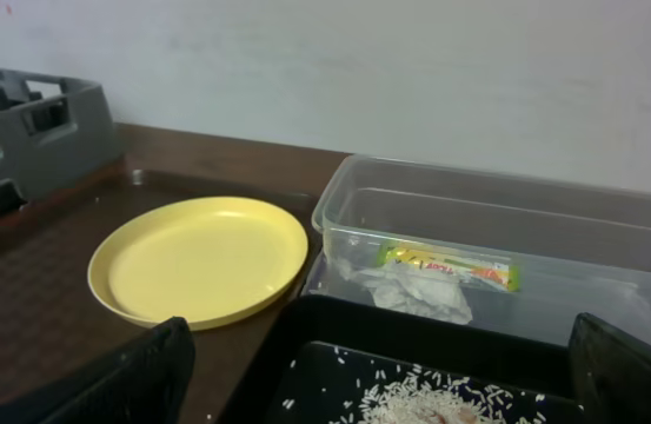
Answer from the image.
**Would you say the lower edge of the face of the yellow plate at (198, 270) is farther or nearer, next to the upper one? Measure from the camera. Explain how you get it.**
Normal (right, down, forward): [0.01, -0.84, -0.54]
Result: Nearer.

